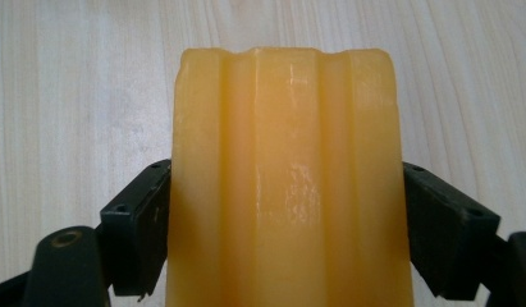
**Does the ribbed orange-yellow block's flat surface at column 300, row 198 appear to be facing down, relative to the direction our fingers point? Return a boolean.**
False

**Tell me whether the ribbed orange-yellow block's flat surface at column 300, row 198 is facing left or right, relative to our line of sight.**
Right

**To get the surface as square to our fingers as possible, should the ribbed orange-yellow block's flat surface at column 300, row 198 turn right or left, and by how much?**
Turn it 6 degrees left

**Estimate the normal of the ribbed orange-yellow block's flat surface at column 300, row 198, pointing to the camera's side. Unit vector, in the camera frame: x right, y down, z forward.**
x=0.13, y=-0.05, z=-0.99

